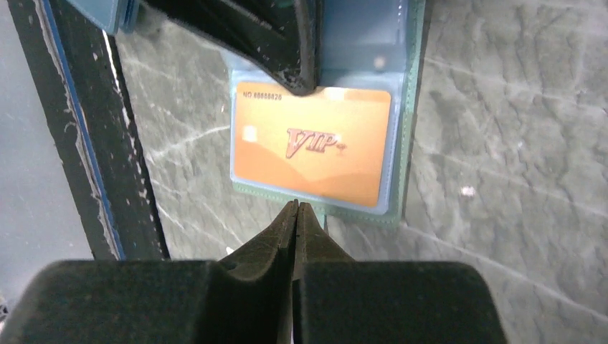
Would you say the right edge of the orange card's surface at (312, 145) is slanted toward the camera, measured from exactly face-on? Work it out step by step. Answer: Normal (right, down, forward): [-0.45, 0.25, -0.86]
Result: Yes.
